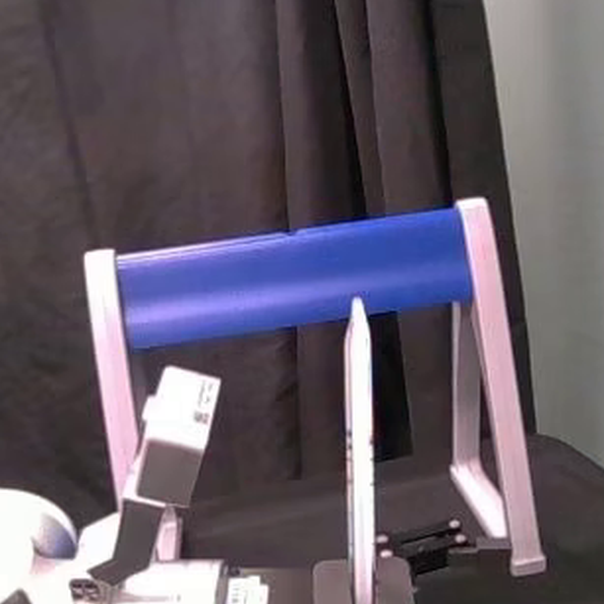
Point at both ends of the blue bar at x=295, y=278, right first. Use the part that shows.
x=465, y=246 and x=123, y=311
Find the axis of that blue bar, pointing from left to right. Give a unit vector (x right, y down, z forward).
x=0.98, y=-0.19, z=0.08
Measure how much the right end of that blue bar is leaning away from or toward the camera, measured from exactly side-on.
5° away.
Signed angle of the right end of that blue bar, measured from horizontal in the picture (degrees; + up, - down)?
11
